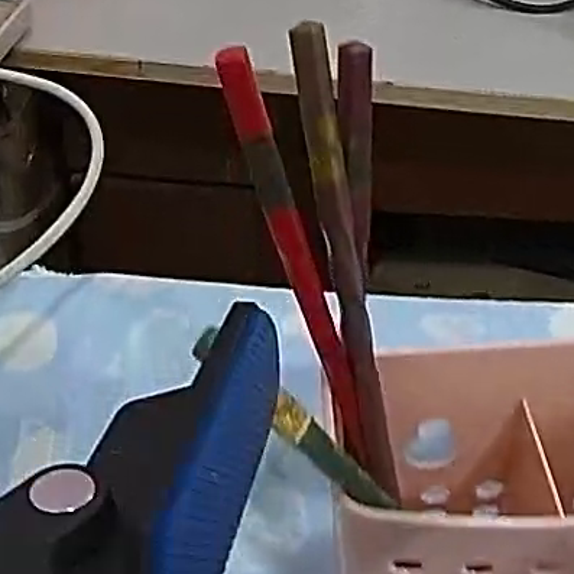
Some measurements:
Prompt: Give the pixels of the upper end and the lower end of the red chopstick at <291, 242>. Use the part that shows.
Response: <228, 47> and <361, 434>

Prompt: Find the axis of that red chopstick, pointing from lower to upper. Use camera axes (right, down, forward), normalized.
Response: (-0.27, -0.75, -0.60)

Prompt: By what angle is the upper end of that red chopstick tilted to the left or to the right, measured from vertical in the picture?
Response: 19° left

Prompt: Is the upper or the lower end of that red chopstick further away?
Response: Lower

